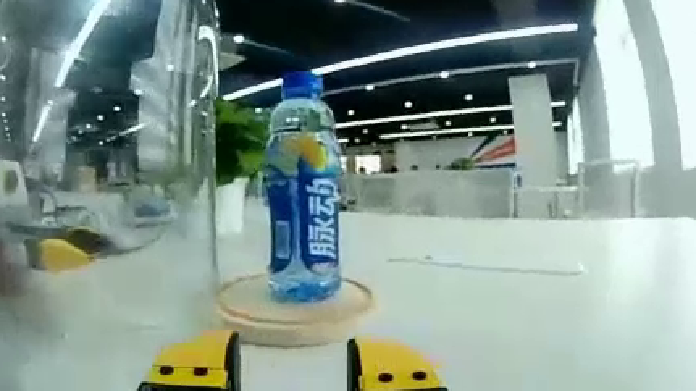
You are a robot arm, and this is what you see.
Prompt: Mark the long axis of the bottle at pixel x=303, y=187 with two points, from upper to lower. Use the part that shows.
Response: x=302, y=73 and x=304, y=301

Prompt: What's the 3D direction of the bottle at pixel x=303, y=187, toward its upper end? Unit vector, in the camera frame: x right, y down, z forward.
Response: (-0.01, -1.00, -0.01)

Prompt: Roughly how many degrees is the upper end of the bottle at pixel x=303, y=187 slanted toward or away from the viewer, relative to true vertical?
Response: Away by 2°.

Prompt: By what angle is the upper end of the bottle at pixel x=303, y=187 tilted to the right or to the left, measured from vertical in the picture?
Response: 0°.

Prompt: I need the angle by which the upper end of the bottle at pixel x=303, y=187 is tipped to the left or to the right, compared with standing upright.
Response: 0°.

